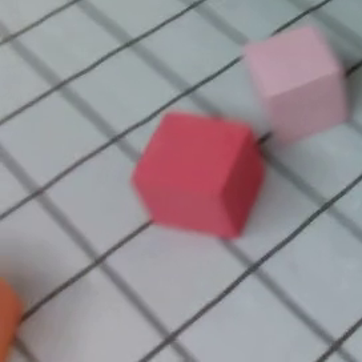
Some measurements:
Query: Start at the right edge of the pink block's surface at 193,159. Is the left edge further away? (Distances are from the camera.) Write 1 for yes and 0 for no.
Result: 1
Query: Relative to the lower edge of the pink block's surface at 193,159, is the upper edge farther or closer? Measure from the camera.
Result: farther
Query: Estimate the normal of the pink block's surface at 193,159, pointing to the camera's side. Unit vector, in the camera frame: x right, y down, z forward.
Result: x=-0.21, y=-0.56, z=-0.80
